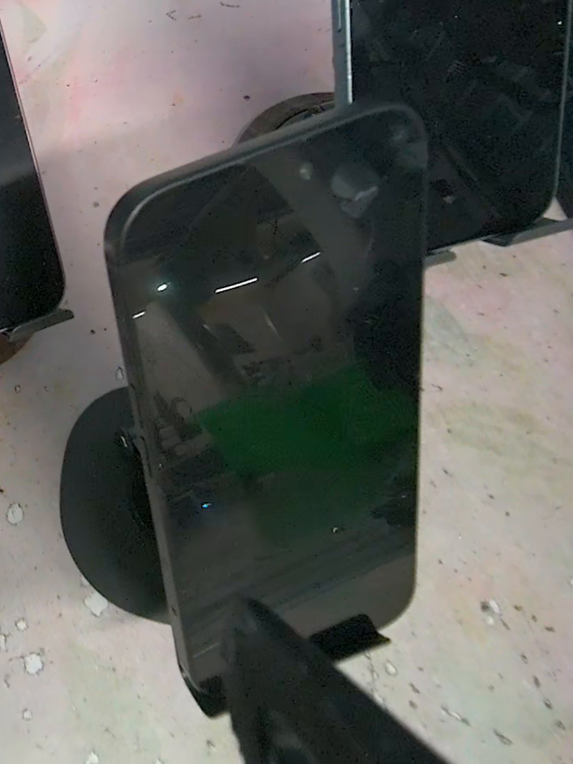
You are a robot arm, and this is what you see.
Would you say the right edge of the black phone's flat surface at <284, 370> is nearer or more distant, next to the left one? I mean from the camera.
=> more distant
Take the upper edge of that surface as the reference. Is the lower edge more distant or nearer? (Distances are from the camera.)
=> more distant
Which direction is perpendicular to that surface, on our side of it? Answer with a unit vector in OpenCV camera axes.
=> (0.60, 0.46, -0.66)
